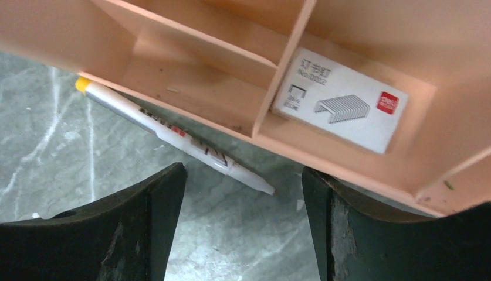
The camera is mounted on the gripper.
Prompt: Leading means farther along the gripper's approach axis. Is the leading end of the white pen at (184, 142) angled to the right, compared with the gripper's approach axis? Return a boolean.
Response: False

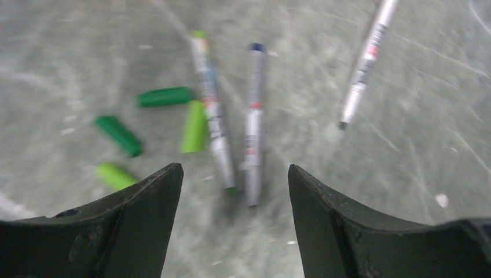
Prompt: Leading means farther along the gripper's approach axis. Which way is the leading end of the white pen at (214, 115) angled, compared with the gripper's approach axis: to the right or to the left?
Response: Left.

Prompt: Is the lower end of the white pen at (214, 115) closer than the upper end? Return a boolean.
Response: True

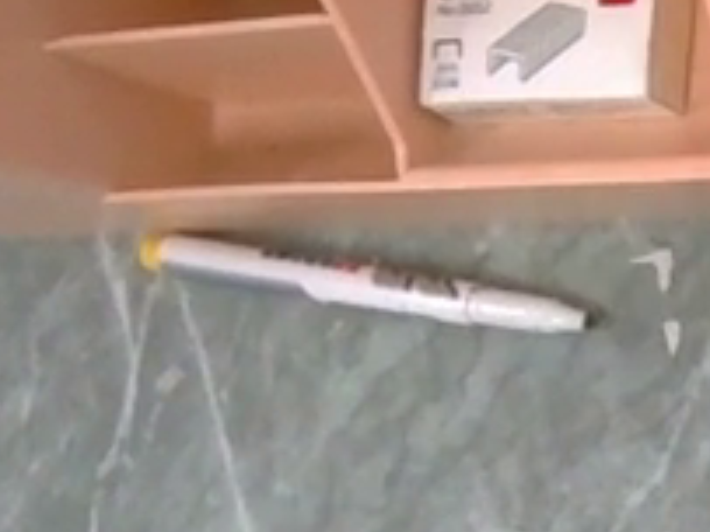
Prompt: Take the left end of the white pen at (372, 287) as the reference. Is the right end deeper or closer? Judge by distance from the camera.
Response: Closer.

